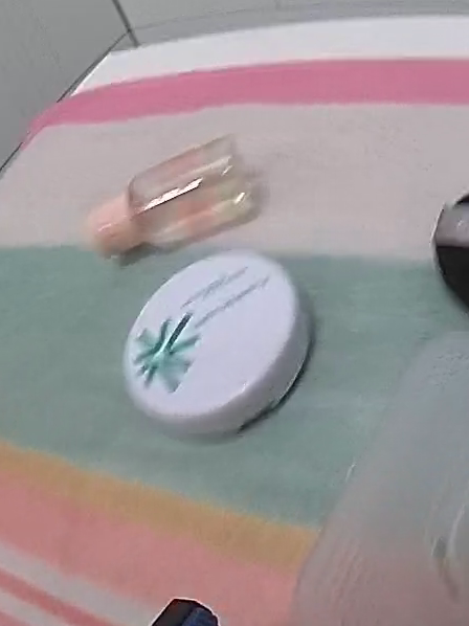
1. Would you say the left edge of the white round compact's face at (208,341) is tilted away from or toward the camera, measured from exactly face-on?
away
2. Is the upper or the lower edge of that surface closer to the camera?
lower
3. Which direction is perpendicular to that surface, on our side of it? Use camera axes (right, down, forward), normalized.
(-0.40, -0.54, -0.74)
